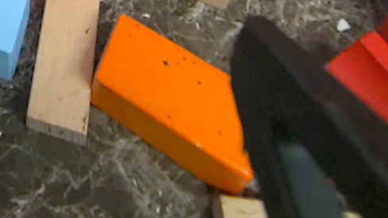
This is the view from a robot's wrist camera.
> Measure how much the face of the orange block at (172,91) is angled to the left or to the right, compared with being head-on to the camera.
11 degrees right
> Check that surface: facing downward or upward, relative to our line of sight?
up
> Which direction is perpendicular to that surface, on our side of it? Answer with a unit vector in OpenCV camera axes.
x=0.21, y=-0.28, z=-0.94
